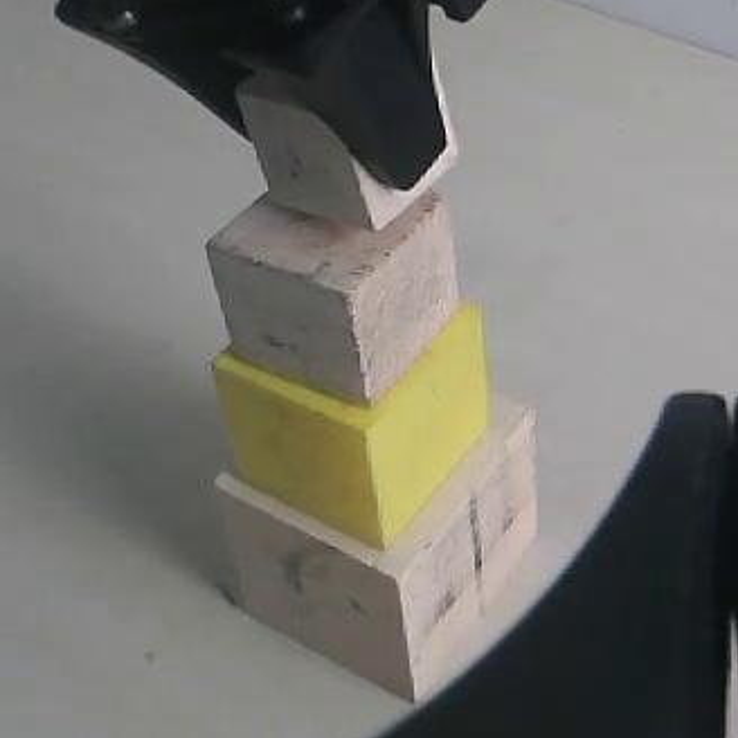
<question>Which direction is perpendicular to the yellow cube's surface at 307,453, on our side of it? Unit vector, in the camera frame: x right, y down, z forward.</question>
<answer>(-0.60, 0.62, -0.51)</answer>
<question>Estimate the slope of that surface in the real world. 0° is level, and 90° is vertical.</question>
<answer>90 deg</answer>
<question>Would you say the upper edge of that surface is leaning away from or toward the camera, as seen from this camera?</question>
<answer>toward</answer>
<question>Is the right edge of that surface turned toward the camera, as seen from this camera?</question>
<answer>yep</answer>
